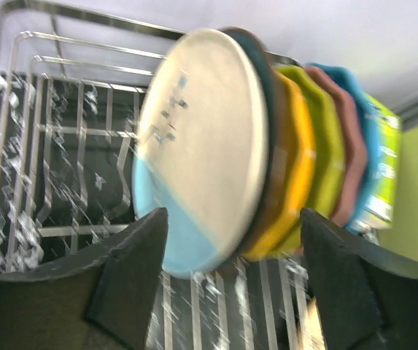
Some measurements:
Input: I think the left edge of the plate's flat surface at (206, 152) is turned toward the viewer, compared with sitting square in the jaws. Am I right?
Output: No.
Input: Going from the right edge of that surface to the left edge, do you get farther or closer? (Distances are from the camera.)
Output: Farther.
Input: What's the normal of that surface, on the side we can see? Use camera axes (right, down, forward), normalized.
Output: x=-0.82, y=-0.05, z=-0.56
